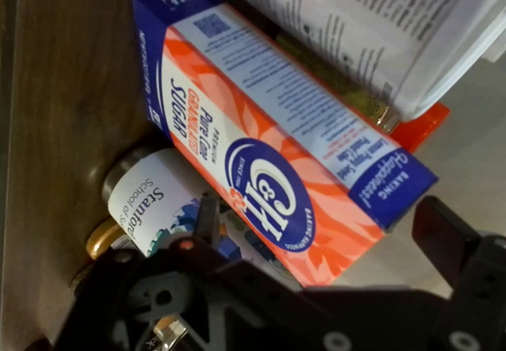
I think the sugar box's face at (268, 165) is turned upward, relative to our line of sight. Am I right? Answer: No.
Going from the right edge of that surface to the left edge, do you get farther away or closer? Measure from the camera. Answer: Farther away.
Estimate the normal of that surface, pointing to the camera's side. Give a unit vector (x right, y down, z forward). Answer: [-0.71, 0.43, -0.56]
